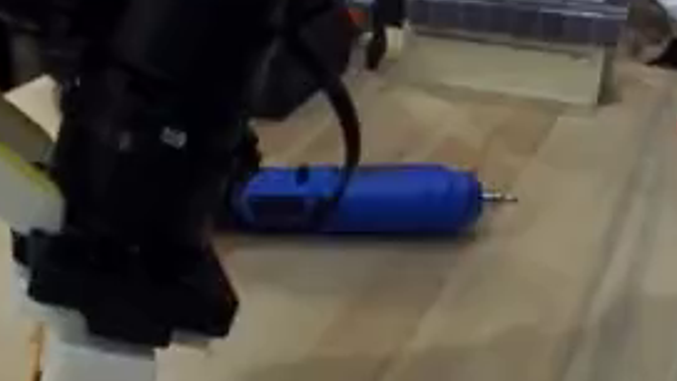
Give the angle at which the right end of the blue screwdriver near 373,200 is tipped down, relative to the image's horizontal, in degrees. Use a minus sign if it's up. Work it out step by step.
Ends: right 513,200; left 231,200
Result: 0
